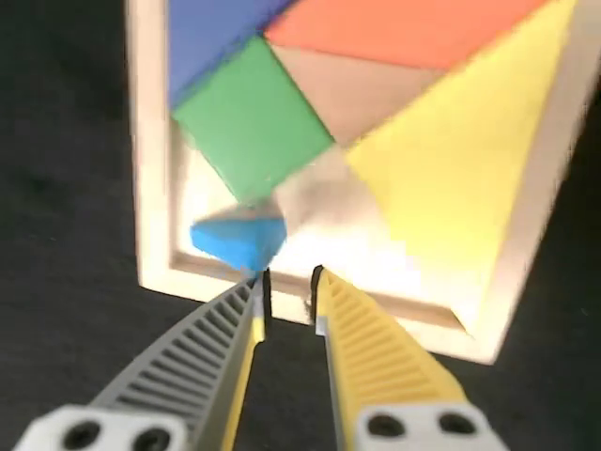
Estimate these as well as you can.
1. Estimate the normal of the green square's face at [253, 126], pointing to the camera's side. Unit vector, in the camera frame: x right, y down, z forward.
(-0.12, 0.36, -0.93)
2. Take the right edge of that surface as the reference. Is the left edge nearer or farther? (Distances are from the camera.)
farther
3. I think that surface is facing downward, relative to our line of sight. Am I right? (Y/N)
Y
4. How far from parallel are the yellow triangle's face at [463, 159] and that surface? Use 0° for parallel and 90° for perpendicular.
1°
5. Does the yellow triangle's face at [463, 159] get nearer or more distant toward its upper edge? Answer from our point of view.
nearer
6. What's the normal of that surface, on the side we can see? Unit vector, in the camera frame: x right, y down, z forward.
(-0.15, 0.37, -0.92)
